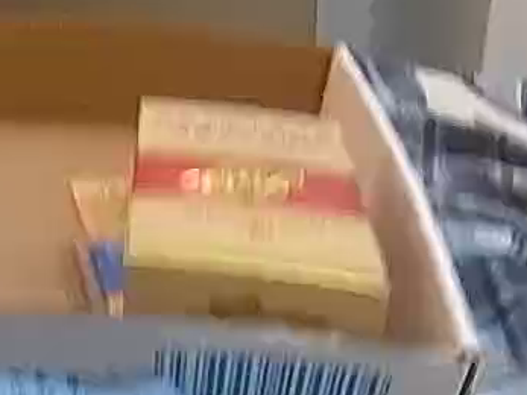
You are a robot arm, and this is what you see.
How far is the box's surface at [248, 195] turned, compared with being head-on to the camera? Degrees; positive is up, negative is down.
62
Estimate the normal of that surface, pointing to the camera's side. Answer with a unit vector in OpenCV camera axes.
[0.11, -0.87, -0.47]
